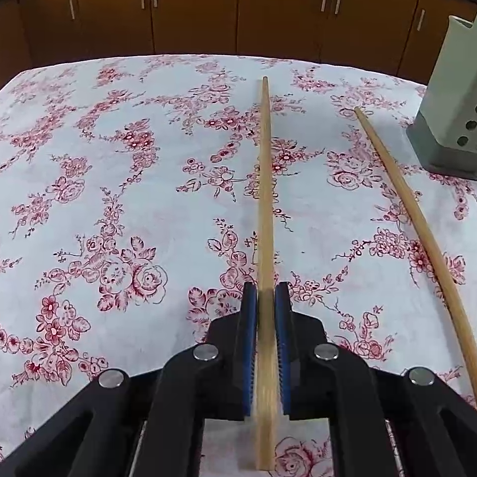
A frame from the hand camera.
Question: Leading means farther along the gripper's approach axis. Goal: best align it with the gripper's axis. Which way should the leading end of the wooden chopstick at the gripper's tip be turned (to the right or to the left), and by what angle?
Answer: 0°

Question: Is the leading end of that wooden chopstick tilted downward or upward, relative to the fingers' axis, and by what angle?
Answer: upward by 37°

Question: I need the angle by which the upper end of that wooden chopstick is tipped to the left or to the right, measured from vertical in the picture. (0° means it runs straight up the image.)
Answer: 0°

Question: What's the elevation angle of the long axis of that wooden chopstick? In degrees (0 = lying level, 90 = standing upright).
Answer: 1°

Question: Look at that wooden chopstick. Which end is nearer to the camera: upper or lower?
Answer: the lower end

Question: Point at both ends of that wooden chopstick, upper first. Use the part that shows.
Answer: <265, 76> and <266, 470>

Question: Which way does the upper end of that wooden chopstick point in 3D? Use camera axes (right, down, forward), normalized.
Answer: [0.05, -0.83, 0.55]

